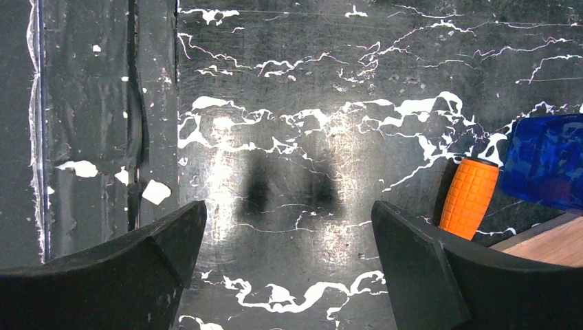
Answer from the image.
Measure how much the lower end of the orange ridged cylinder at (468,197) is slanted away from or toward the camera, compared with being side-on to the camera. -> away by 5 deg
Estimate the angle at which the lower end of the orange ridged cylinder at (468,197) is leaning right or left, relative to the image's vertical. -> left by 19 deg
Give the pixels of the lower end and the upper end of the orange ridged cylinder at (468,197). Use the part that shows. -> (456,235) and (481,159)
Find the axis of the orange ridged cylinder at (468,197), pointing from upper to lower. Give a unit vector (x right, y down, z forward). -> (-0.23, 0.96, 0.14)
